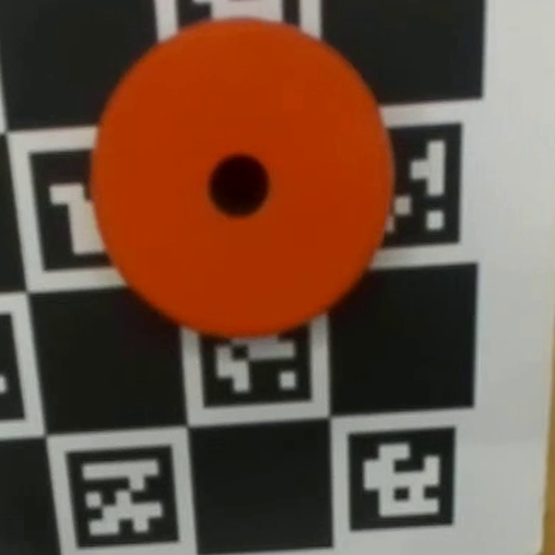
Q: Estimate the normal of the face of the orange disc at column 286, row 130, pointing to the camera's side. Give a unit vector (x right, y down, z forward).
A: x=0.10, y=0.12, z=-0.99
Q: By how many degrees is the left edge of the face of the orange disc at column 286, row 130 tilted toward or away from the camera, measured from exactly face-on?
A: 6° toward the camera
